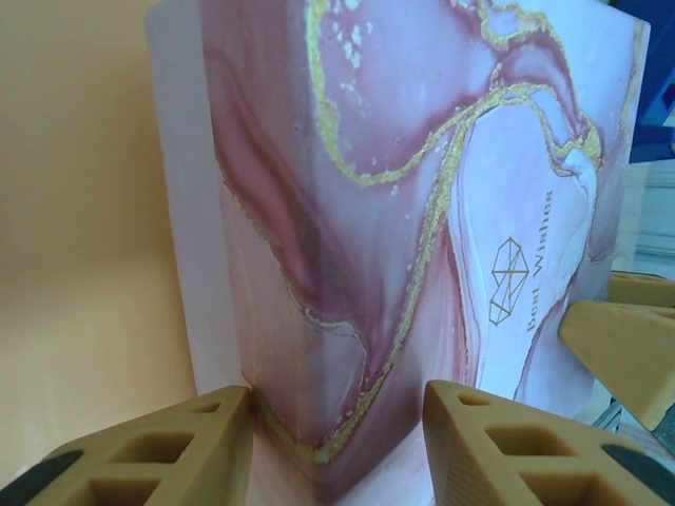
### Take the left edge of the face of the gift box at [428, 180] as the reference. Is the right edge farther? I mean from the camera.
Yes.

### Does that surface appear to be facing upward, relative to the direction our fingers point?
Yes.

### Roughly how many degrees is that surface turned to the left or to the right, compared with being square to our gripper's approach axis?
To the right by 39 deg.

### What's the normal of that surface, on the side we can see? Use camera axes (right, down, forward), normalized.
x=0.62, y=0.17, z=-0.76

